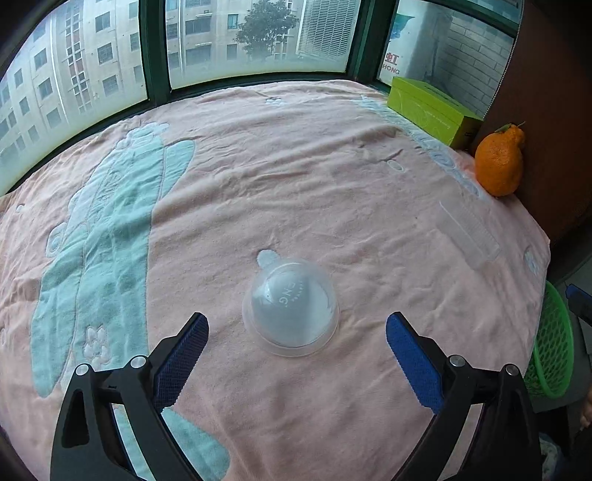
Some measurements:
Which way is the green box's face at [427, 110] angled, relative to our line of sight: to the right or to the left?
Left
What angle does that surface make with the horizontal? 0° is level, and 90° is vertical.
90 degrees
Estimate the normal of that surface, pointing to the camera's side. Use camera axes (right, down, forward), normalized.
x=-0.90, y=0.31, z=-0.32
